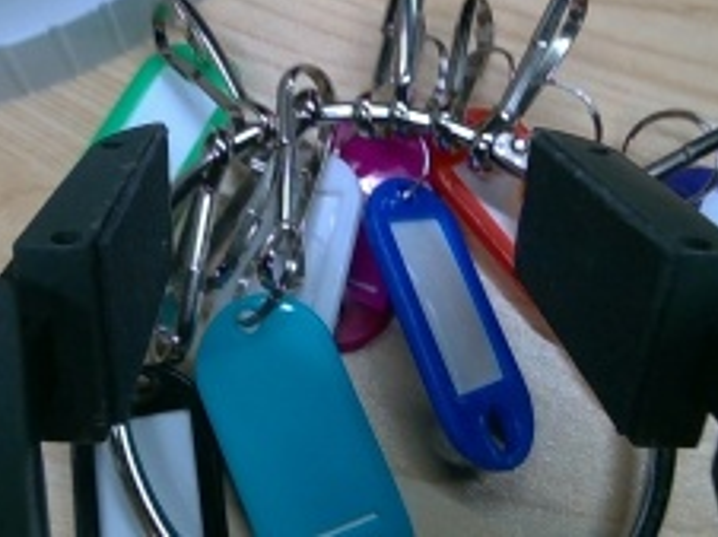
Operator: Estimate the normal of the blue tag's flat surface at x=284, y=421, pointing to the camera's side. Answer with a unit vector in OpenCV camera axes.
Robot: x=0.04, y=-0.10, z=-0.99
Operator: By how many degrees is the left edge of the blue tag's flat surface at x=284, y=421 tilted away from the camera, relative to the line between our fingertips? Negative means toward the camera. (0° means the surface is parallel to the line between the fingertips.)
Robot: 4
